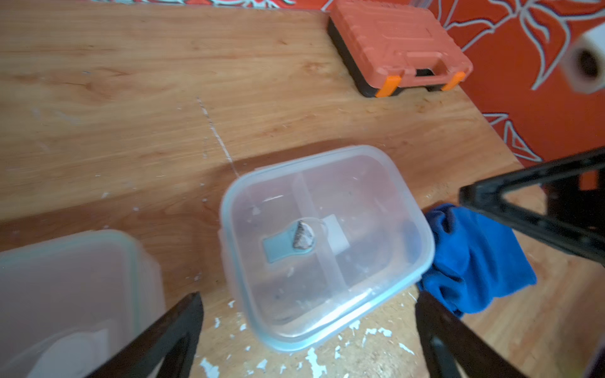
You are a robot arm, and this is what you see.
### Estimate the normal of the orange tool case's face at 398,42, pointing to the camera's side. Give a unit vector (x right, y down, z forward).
x=0.25, y=-0.38, z=-0.89

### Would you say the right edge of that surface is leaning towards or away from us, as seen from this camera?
away

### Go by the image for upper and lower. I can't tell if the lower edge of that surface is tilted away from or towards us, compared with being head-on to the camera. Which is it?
towards

